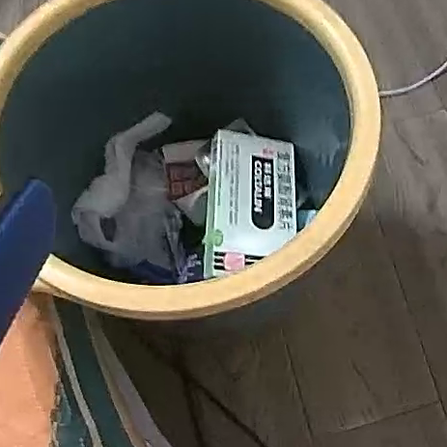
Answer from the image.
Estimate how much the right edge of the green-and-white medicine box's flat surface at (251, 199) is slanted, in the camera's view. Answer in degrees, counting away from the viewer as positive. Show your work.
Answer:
Normal (right, down, forward): (0.26, -0.29, -0.92)
Result: 19
